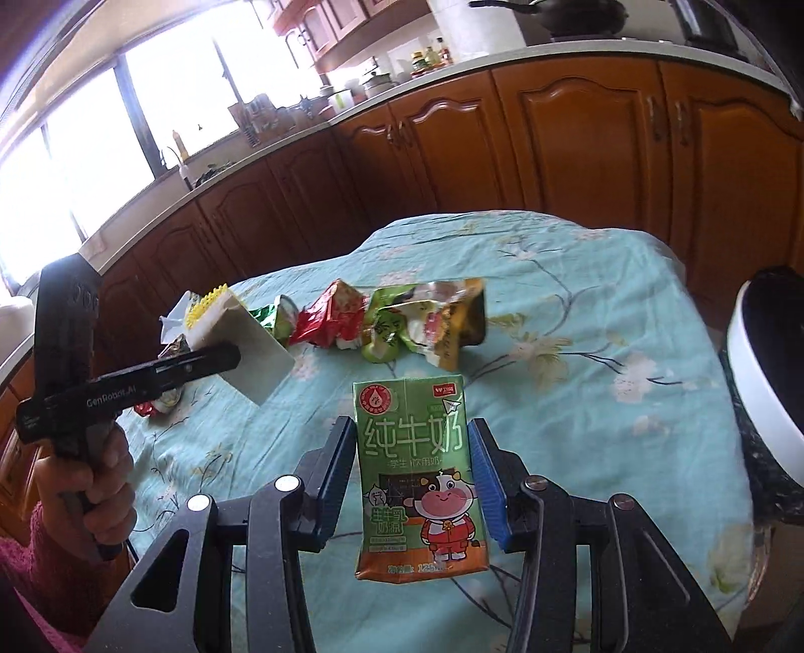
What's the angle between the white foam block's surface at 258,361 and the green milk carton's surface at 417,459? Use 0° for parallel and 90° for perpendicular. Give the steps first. Normal (right, down, forward): x=0.59, y=0.30, z=-0.75
Other normal: x=-0.08, y=-0.56, z=-0.83
Result: 66 degrees
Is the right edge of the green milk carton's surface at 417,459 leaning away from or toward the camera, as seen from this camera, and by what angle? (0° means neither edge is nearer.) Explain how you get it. Normal (right, down, forward): x=-0.08, y=-0.56, z=-0.83
Result: 2 degrees toward
